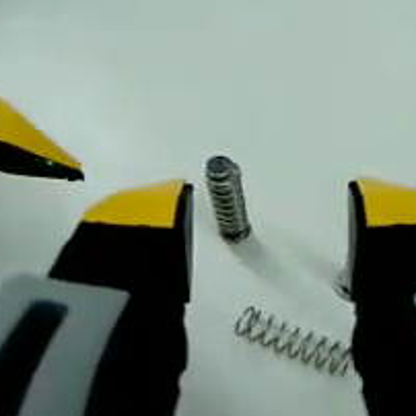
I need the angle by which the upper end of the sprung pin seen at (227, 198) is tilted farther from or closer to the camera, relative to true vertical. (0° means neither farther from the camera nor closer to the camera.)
2 degrees farther
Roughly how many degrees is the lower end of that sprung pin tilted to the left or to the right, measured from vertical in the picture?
12 degrees right
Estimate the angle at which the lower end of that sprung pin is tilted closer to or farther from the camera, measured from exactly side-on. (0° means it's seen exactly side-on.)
54 degrees farther
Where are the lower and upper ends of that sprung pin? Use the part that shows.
(236, 239) and (218, 155)
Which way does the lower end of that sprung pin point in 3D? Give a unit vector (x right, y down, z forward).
(0.14, 0.56, 0.81)
